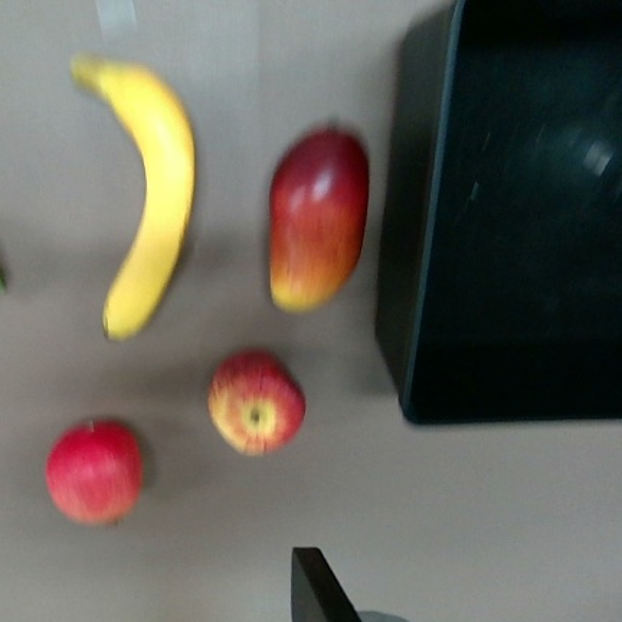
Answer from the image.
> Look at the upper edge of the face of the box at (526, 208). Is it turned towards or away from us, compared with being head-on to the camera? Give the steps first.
Normal (right, down, forward): x=0.16, y=0.32, z=-0.93
Result: Towards us.
